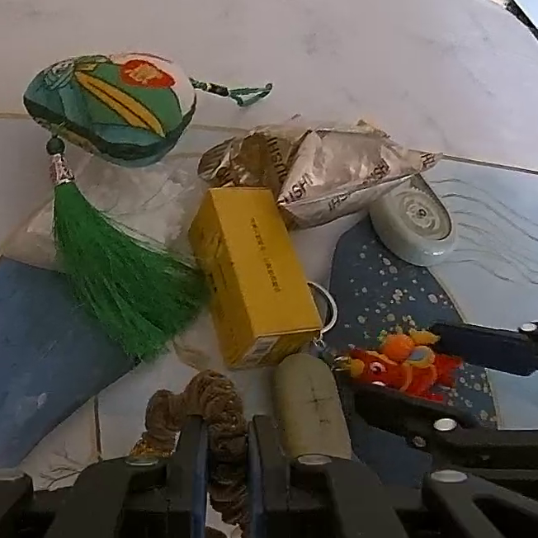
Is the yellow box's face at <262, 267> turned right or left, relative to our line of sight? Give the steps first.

Normal (right, down, forward): [0.36, -0.52, -0.77]
Result: Right.

